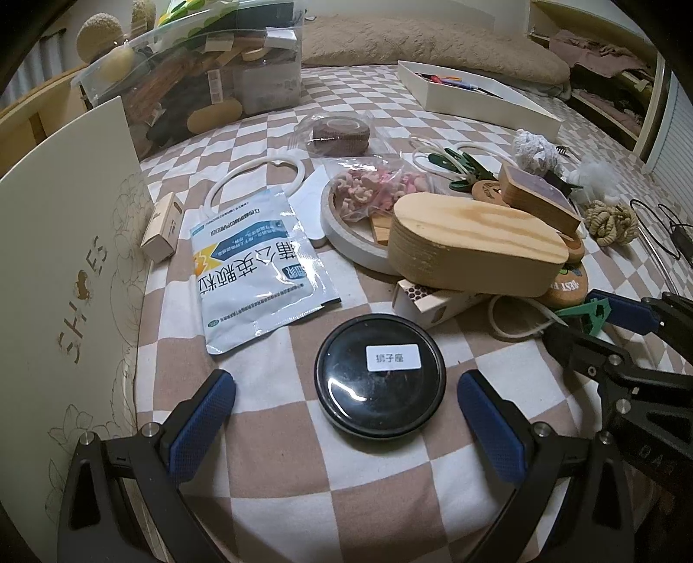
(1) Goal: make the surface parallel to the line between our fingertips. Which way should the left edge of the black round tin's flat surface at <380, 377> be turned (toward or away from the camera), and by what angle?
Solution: Turn it 2 degrees toward the camera.
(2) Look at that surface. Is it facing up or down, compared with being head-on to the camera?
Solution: Up.
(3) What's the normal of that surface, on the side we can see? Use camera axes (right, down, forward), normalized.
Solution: [-0.01, -0.62, -0.78]
